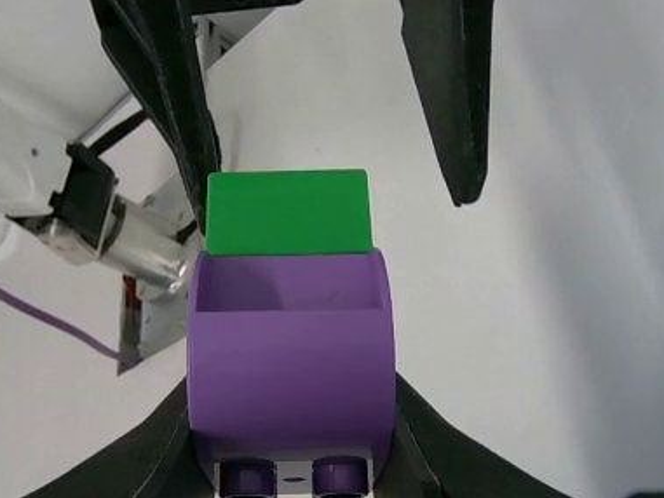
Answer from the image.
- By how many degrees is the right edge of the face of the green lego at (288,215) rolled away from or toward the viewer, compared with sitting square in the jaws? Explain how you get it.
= Normal (right, down, forward): [0.06, -0.44, -0.90]
Line between the fingertips: [1.00, 0.00, 0.04]
Result: 1° away from the viewer.
